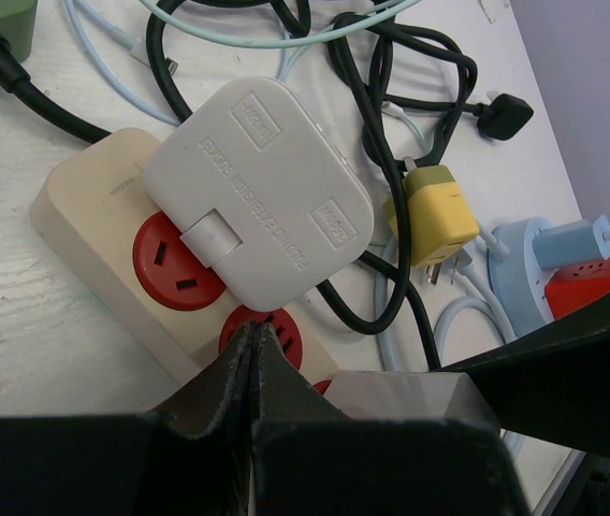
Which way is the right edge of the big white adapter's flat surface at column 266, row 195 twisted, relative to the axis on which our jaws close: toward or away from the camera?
Toward

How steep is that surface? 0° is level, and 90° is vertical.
53 deg

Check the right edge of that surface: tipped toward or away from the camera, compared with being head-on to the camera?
Toward

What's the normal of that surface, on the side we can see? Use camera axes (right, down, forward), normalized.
(-0.10, 0.26, -0.96)

